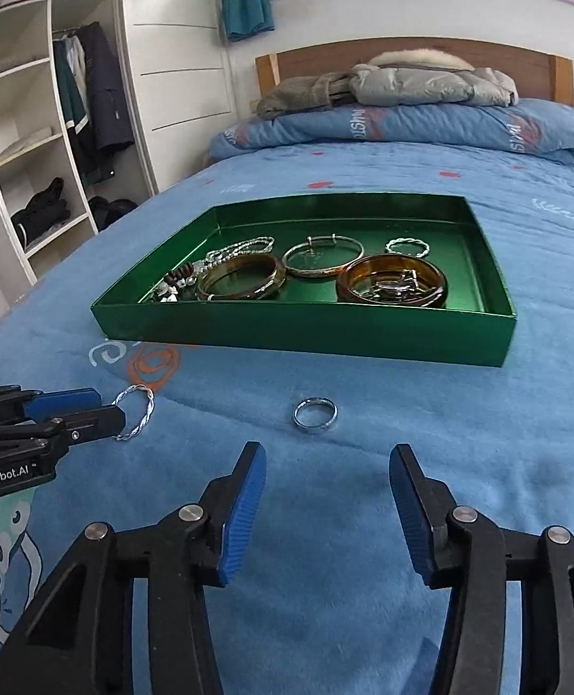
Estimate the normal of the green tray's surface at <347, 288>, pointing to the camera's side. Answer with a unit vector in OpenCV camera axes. x=-0.15, y=-0.81, z=-0.57
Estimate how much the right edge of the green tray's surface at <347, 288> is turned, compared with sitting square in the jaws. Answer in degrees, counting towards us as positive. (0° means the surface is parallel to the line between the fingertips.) 5
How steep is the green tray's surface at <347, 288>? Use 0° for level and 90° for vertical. 6 deg.
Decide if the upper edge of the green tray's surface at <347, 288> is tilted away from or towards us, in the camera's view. Away.
